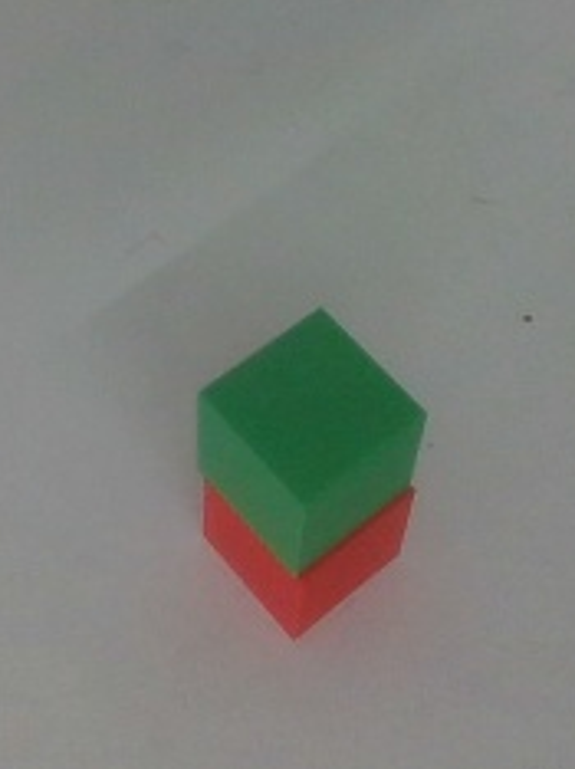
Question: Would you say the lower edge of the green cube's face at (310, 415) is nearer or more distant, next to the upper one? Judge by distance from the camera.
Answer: nearer

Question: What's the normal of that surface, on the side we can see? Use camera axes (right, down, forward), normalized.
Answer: x=0.00, y=-0.45, z=-0.89

